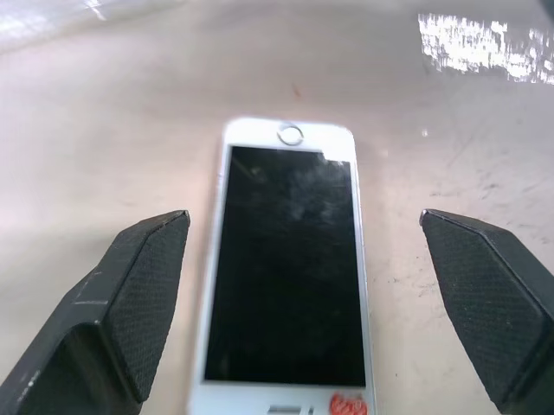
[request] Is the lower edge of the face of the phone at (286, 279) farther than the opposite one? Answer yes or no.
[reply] no
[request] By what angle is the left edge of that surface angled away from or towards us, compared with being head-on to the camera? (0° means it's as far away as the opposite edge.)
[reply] 4° towards
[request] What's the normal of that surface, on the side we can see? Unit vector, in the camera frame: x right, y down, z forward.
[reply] (0.05, -0.44, -0.90)
